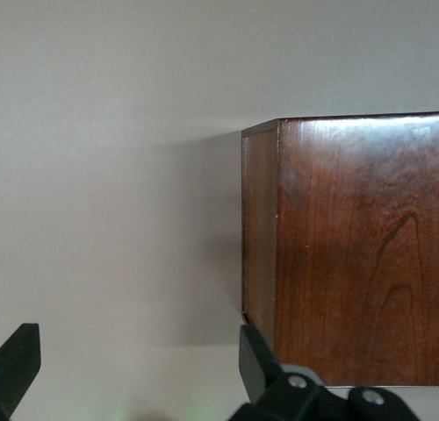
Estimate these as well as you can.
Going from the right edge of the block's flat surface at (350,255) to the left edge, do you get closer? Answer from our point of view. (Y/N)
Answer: Y
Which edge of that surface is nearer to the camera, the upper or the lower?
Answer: Upper
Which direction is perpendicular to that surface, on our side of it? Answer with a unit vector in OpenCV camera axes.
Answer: x=0.13, y=0.16, z=-0.98
